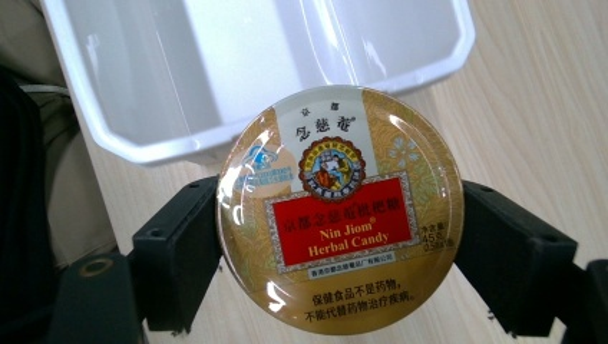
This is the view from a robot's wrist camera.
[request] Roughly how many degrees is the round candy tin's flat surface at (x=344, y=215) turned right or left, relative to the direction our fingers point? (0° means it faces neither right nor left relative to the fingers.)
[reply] Right by 2 degrees.
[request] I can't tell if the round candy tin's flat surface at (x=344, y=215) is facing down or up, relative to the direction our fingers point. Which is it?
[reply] Up.
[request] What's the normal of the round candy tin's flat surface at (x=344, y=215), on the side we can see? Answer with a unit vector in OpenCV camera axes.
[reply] (0.04, 0.01, -1.00)
